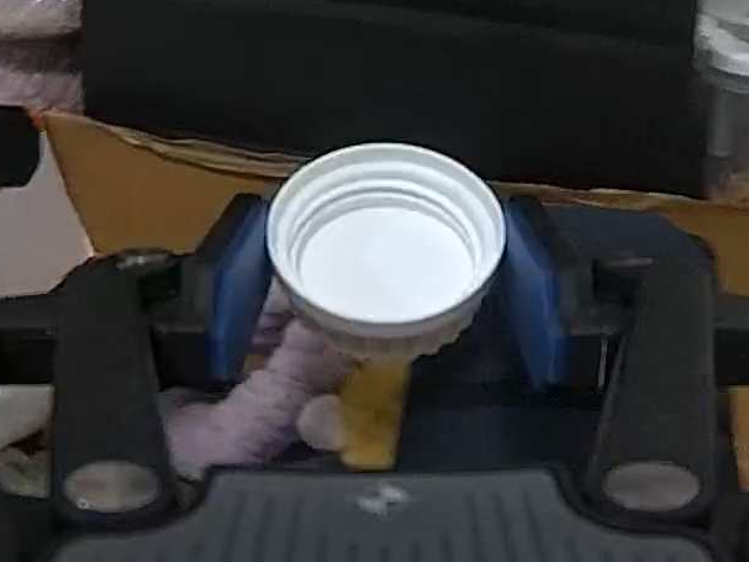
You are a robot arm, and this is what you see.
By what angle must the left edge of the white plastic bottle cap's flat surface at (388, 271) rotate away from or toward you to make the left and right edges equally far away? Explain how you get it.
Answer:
Normal (right, down, forward): [0.02, -0.61, -0.79]
Result: turn it away from me by 2°
